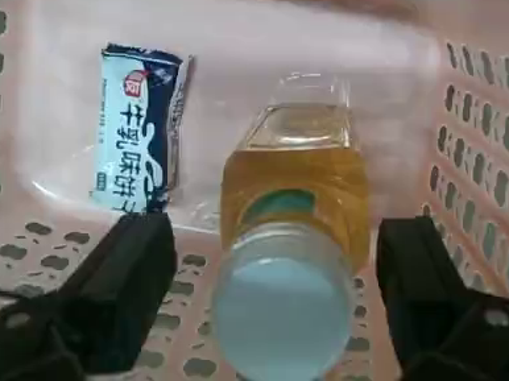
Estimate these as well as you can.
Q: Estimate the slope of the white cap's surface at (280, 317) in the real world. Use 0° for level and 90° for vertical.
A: 2 degrees.
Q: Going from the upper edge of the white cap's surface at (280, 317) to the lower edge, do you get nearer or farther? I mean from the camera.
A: Farther.
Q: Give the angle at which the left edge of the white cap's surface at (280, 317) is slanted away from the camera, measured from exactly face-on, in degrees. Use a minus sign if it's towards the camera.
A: 6
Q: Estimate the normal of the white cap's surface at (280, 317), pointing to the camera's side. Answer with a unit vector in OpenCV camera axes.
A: (-0.14, 0.28, -0.95)
